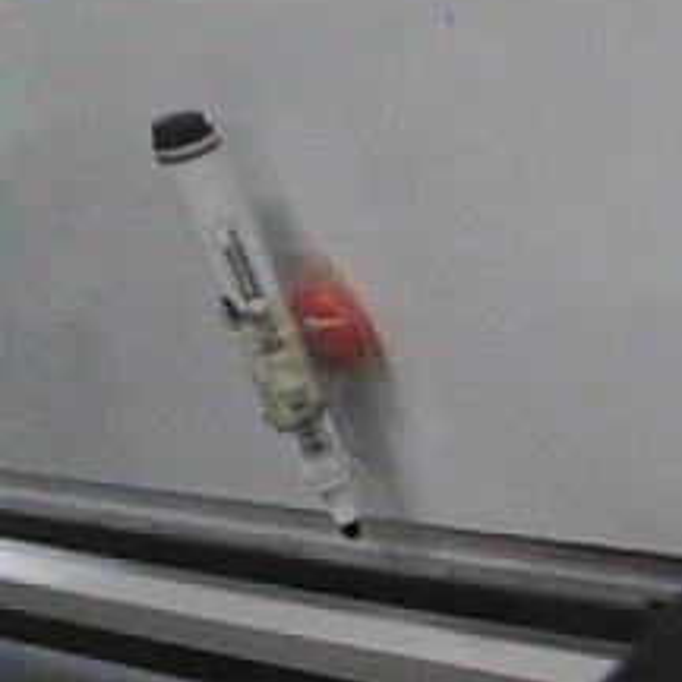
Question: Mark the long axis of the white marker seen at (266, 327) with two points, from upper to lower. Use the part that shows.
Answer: (172, 113) and (357, 534)

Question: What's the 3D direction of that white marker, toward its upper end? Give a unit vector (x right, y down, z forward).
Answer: x=-0.33, y=-0.84, z=-0.44

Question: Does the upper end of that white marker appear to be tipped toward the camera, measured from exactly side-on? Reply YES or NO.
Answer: YES

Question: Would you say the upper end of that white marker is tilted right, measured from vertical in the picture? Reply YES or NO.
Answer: NO

